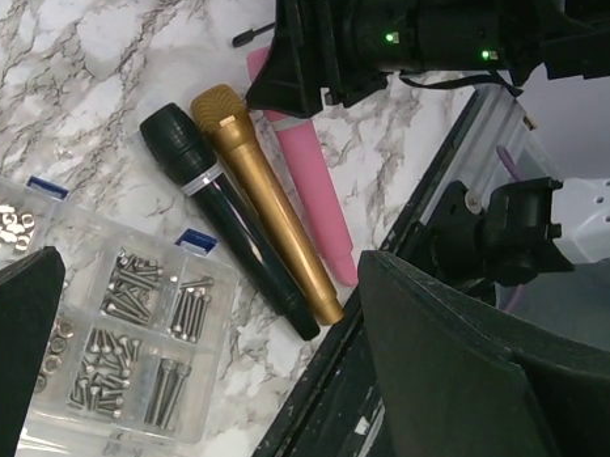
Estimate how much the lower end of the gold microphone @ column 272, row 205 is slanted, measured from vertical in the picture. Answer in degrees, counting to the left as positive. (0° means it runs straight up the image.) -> -29
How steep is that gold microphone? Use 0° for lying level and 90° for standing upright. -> 5°
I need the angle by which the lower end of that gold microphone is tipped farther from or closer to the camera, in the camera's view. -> 11° farther from the camera
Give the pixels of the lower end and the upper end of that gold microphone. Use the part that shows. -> column 336, row 322 and column 209, row 89
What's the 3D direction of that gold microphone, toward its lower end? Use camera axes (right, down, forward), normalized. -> x=0.46, y=0.85, z=0.25
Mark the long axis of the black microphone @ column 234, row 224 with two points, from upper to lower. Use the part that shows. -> column 155, row 112 and column 314, row 337
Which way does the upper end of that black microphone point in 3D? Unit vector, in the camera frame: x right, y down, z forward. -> x=-0.53, y=-0.79, z=-0.32
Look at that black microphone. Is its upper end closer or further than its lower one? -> closer
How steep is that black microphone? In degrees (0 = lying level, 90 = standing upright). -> 5°
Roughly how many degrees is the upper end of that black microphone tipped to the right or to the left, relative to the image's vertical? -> 35° to the left
